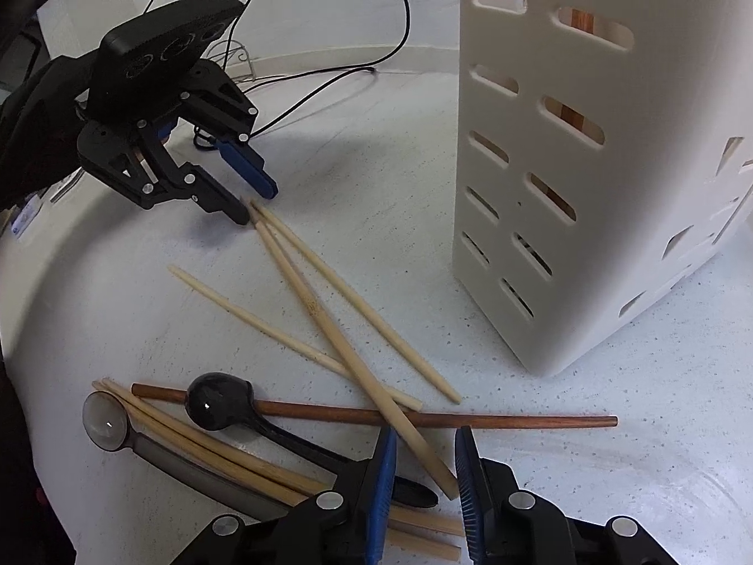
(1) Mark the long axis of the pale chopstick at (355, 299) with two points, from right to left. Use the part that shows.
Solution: (460, 402) and (253, 198)
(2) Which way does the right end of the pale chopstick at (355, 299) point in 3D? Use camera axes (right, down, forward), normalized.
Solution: x=0.62, y=0.56, z=-0.55
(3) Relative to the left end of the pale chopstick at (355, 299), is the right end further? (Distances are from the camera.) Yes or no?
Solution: no
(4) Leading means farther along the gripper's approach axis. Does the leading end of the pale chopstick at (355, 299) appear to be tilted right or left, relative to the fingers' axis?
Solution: left
